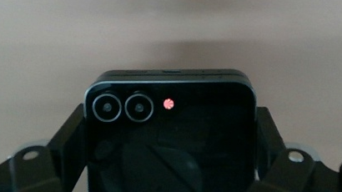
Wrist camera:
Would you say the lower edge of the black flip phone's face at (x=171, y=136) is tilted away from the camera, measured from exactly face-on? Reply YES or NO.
YES

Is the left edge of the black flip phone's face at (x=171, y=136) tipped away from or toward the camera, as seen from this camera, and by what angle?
away from the camera by 4°

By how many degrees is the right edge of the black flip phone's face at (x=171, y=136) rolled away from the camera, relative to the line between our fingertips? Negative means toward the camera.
1

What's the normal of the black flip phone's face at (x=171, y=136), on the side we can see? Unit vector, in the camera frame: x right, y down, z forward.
[-0.06, 0.37, -0.93]

